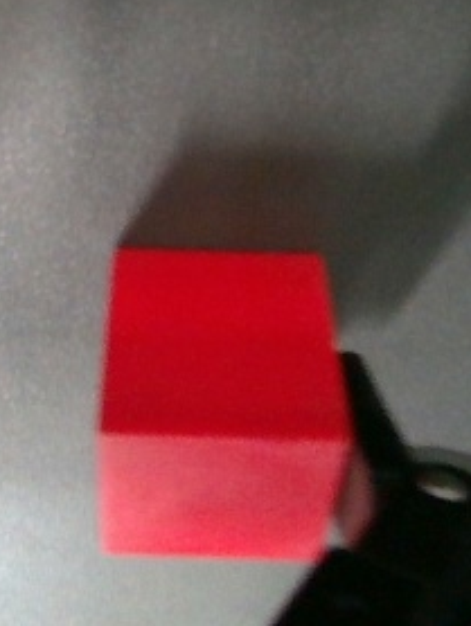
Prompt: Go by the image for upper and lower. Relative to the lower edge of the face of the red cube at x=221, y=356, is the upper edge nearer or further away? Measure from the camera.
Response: Further away.

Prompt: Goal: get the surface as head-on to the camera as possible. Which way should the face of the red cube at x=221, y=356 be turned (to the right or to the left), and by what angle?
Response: Turn it left by 3°.

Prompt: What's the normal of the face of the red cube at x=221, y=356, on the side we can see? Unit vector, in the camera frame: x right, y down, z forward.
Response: (0.06, -0.66, -0.75)

